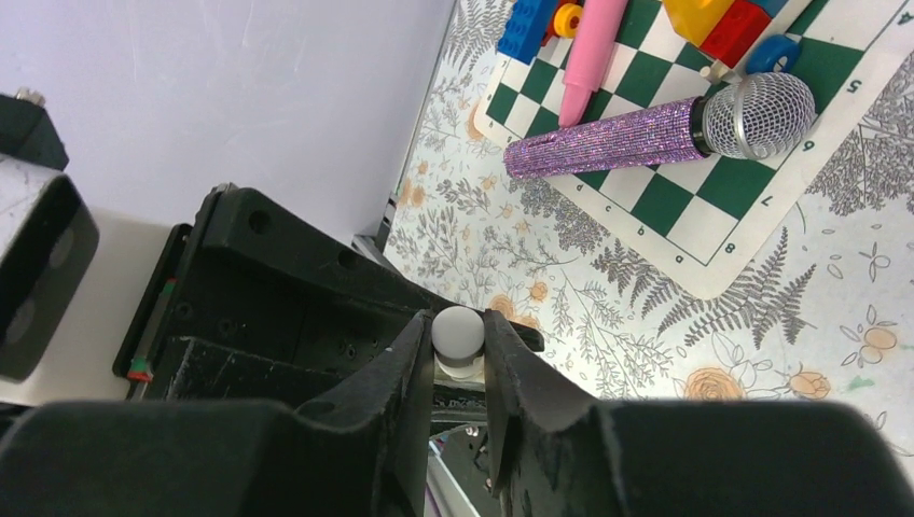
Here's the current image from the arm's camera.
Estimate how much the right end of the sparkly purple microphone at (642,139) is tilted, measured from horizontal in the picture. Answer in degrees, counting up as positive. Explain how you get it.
Ends: right (814,110); left (505,162)
Result: 10
